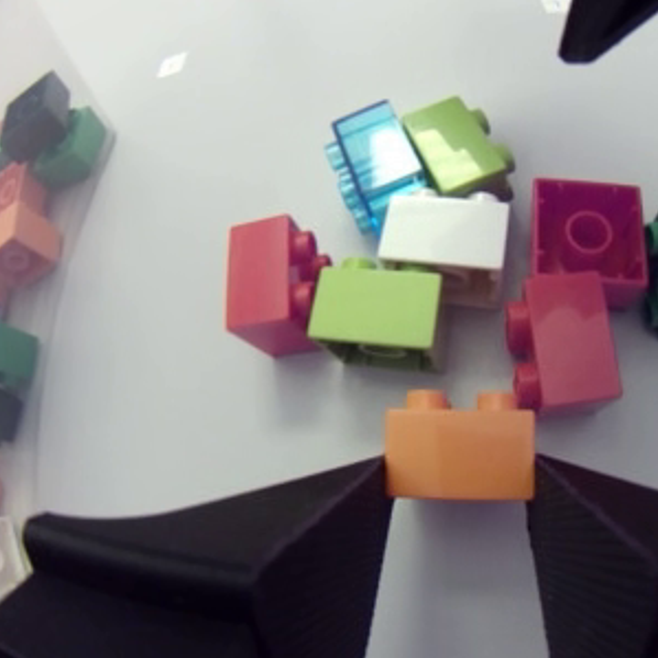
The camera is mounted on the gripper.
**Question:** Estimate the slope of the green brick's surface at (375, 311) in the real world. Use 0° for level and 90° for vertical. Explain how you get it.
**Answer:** Normal (right, down, forward): [-0.30, -0.28, -0.91]
Up: [-0.31, -0.29, -0.90]
Result: 1 degree

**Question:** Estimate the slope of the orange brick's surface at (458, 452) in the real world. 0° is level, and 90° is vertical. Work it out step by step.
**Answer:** Normal (right, down, forward): [-0.28, -0.19, -0.94]
Up: [-0.31, -0.29, -0.90]
Result: 6 degrees

